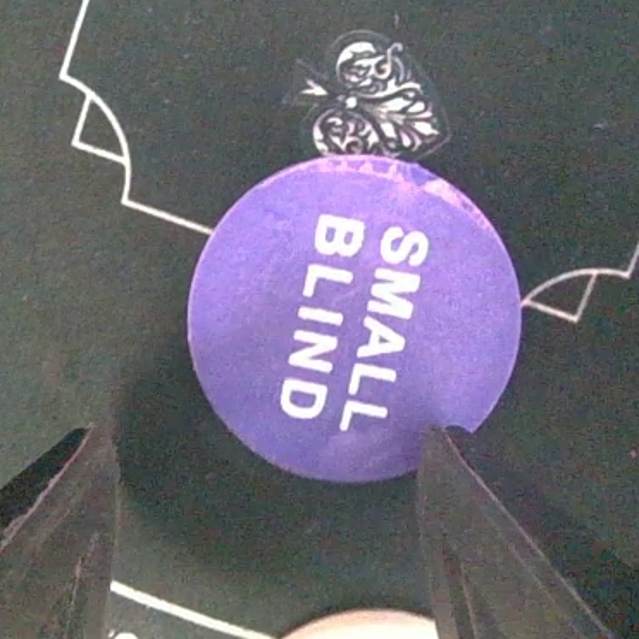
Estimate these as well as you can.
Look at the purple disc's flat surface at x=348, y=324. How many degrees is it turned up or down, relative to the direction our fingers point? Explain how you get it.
Normal (right, down, forward): [0.04, 0.23, -0.97]
Fingers: [-0.07, -0.55, 0.83]
Result: 20° up
